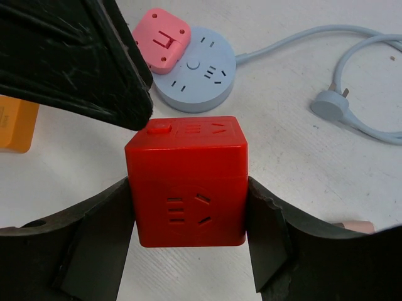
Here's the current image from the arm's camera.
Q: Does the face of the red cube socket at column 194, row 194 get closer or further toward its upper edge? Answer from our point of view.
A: Closer.
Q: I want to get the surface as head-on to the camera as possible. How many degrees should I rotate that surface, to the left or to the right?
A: Turn it to the right by 3°.
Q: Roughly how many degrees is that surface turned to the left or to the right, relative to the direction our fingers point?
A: To the left by 1°.
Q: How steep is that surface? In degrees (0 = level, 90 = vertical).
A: 33°.
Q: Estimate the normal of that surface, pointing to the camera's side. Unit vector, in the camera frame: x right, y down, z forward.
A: x=-0.02, y=0.36, z=-0.93
